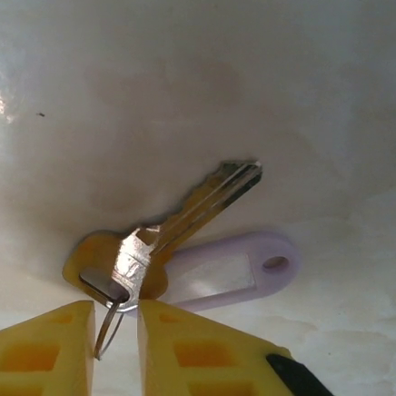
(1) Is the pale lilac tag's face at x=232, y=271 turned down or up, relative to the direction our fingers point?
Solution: down
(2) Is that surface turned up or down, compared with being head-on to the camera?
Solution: down
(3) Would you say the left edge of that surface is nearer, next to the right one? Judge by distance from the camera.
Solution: yes
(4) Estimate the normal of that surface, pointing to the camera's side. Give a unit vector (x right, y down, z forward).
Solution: x=0.15, y=0.64, z=-0.75
